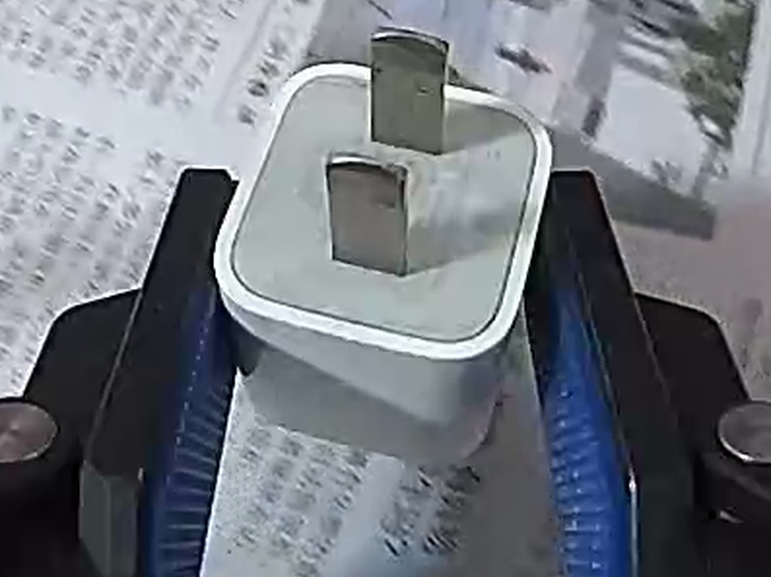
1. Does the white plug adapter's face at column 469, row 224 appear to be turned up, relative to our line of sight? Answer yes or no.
Yes.
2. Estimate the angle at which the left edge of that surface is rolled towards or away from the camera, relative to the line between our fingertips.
Towards the camera by 1°.
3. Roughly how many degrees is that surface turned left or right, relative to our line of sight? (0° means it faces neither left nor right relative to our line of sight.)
Right by 5°.
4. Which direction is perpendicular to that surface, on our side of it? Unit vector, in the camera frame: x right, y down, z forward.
[0.01, -0.41, -0.91]
